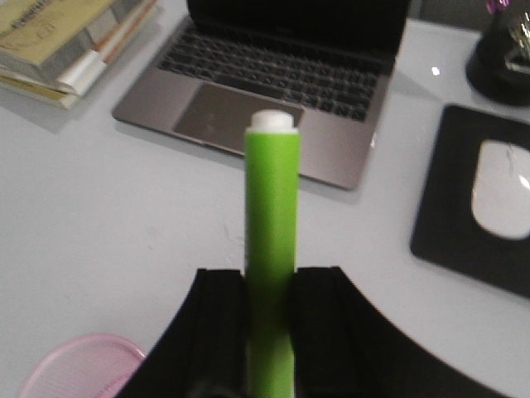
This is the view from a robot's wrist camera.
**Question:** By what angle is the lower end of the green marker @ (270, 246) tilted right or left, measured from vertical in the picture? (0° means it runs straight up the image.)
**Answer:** 1° left

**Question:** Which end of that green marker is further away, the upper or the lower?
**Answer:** The lower end

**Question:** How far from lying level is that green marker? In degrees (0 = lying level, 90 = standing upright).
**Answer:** 45°

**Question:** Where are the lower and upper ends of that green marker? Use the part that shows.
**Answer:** (267, 397) and (272, 110)

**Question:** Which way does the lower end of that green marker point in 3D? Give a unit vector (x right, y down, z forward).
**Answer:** [-0.01, 0.97, 0.24]

